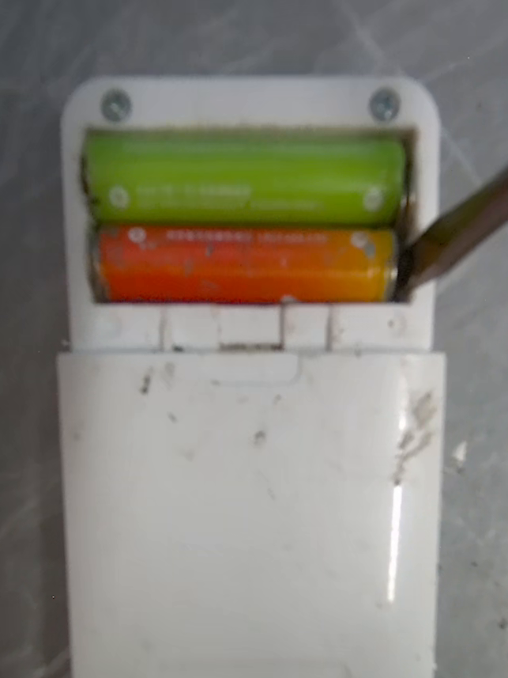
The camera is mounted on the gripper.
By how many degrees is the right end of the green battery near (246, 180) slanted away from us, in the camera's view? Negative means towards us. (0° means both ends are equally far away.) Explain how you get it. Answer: Ends: right (406, 181); left (84, 180)
Axis, left to right (right, down, forward): [1.00, 0.00, 0.01]
Result: 0
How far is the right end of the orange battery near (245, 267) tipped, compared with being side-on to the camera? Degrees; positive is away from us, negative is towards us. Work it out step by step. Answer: Ends: right (395, 269); left (93, 265)
Axis, left to right (right, down, forward): [1.00, 0.01, -0.01]
Result: -1
